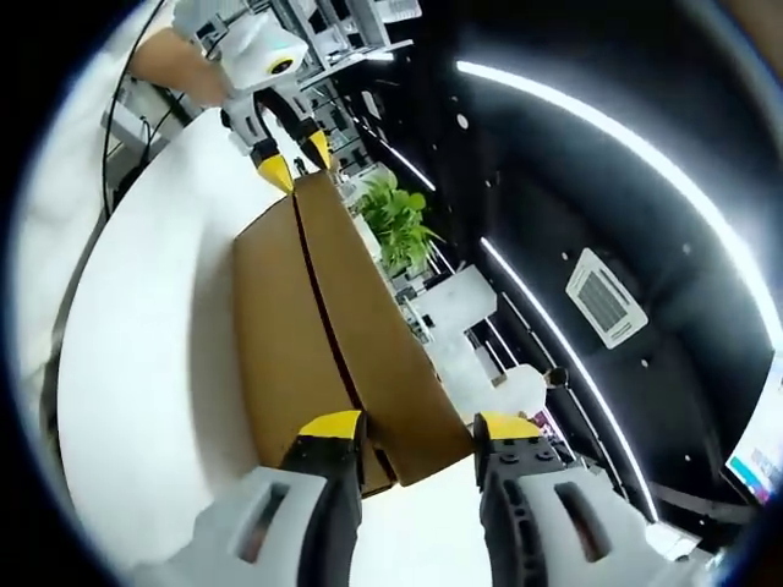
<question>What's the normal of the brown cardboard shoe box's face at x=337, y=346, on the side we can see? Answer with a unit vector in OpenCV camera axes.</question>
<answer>[-0.39, -0.43, -0.82]</answer>
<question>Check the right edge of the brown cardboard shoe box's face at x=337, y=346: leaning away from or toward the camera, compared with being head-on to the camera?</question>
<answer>Toward the camera</answer>
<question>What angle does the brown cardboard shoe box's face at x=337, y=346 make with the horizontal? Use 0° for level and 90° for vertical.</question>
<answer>88°</answer>
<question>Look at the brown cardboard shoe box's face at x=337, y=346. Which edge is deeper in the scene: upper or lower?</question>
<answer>The upper edge</answer>
